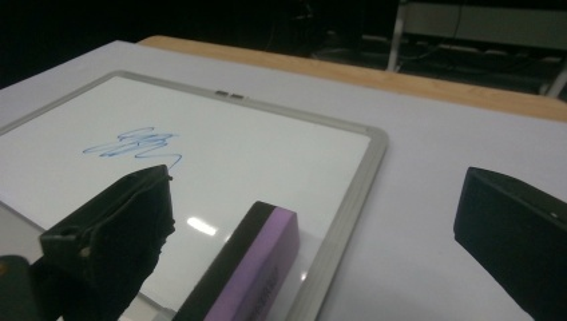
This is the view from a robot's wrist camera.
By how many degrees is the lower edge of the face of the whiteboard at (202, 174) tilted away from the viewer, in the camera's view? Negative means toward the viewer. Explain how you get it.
Normal (right, down, forward): [-0.07, -0.73, -0.68]
Result: -46

